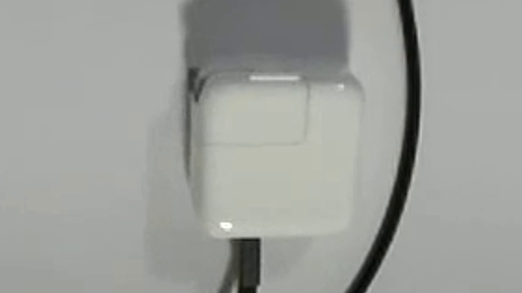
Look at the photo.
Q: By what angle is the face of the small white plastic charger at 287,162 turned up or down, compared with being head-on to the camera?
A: 21 degrees down
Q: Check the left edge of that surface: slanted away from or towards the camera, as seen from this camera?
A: towards the camera
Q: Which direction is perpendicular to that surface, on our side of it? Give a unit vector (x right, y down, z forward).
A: [0.17, 0.34, -0.93]
